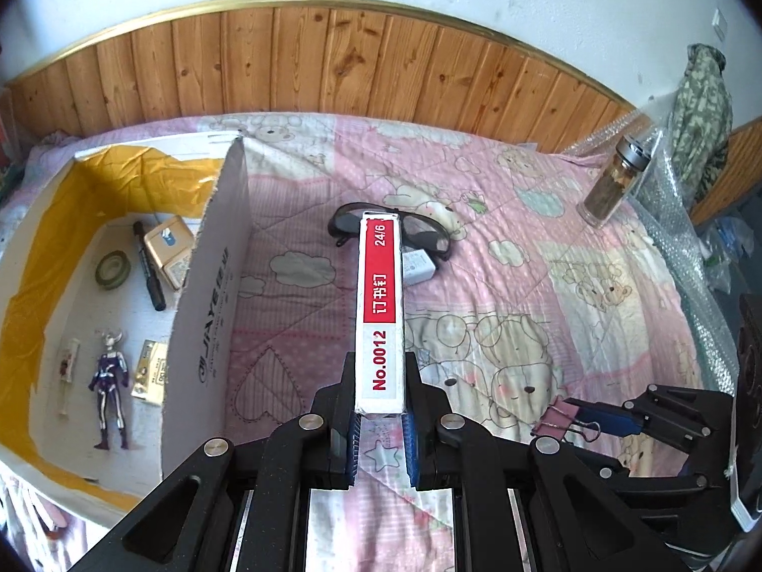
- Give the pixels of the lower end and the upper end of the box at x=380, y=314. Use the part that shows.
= x=380, y=414 and x=381, y=212
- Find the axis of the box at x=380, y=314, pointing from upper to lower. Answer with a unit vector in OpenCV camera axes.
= [0.00, 0.90, -0.44]
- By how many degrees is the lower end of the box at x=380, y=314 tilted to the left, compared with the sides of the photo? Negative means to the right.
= 0
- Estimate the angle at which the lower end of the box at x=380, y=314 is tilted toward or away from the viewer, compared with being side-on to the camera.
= toward the viewer by 23 degrees
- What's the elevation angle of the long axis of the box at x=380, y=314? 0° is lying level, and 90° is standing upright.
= 8 degrees
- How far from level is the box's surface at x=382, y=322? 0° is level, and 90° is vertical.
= 14 degrees
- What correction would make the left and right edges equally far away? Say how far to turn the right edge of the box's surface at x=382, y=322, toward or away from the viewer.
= 0 degrees
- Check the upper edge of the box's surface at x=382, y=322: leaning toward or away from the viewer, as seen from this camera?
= away from the viewer
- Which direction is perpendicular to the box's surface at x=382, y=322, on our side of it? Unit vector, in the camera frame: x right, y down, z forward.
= [0.00, -0.44, -0.90]
